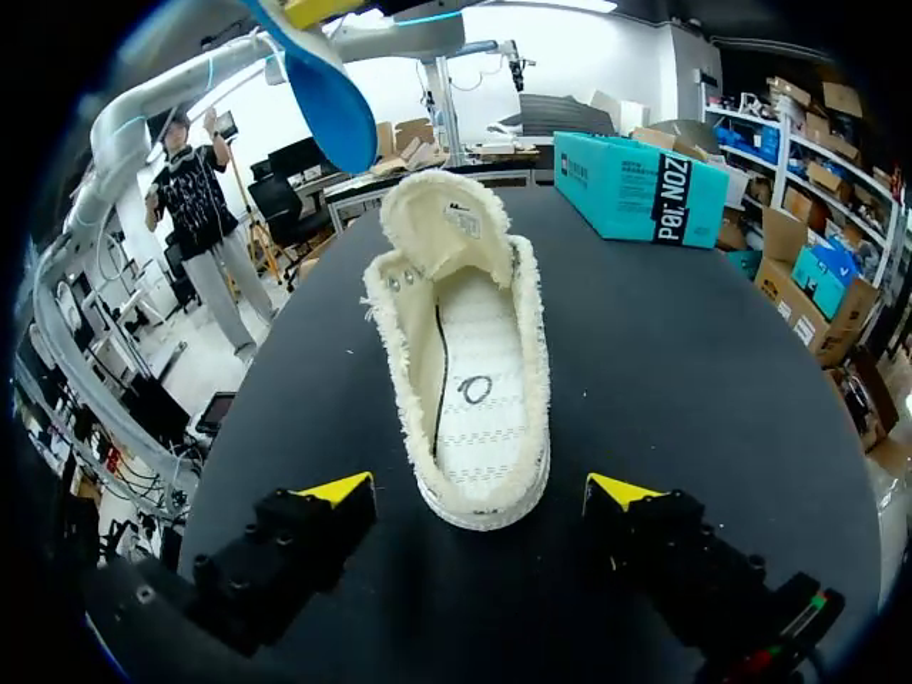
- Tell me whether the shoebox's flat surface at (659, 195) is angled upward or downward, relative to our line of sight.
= downward
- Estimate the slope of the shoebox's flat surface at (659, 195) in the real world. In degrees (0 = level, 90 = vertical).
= 89°
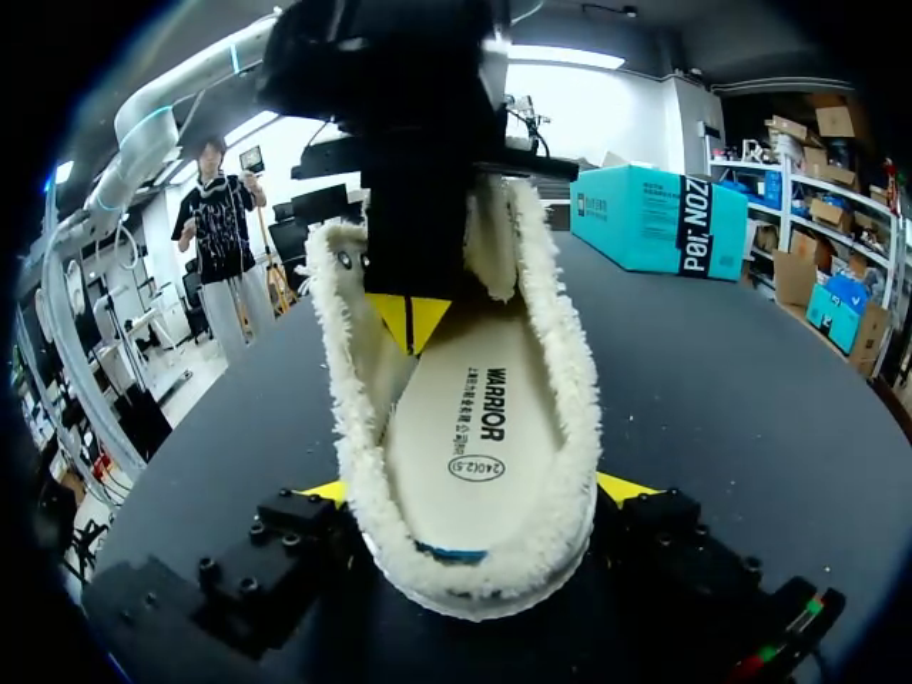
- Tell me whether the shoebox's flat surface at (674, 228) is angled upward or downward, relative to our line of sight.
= downward
